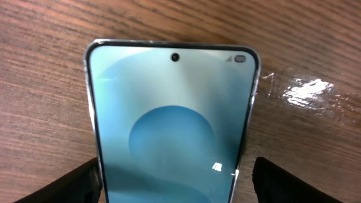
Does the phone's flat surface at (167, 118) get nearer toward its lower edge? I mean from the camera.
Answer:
No.
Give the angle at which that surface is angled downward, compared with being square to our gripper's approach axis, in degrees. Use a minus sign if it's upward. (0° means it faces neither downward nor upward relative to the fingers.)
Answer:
-6
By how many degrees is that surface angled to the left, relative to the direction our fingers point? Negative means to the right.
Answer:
-4
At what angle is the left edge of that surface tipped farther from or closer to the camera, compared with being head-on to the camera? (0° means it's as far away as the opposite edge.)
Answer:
0 degrees.
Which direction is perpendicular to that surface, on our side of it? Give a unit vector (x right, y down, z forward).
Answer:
[0.07, 0.34, -0.94]
